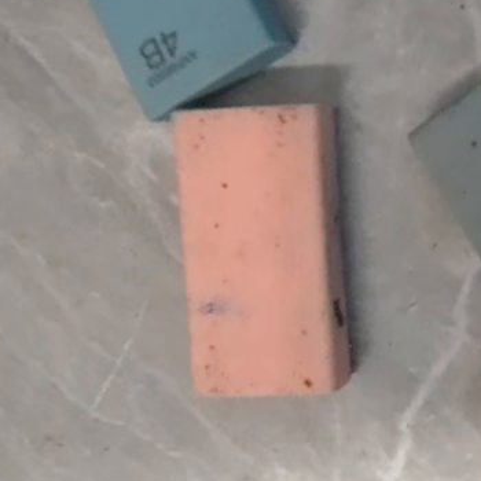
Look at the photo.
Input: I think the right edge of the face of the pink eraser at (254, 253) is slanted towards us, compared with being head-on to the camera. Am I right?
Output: yes
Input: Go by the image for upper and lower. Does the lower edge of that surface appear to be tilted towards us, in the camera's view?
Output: no
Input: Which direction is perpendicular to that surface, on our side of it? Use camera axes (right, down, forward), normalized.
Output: [-0.42, 0.12, -0.90]
